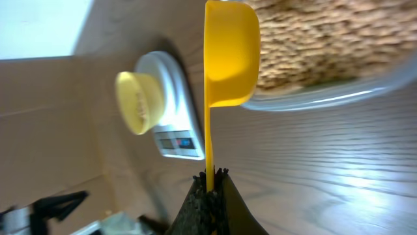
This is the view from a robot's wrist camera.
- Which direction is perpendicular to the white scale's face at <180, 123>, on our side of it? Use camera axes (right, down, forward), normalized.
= [-0.68, 0.36, -0.63]
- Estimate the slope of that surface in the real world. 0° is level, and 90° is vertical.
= 7 deg
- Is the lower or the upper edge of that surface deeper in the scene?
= lower
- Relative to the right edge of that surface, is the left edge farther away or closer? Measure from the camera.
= farther away
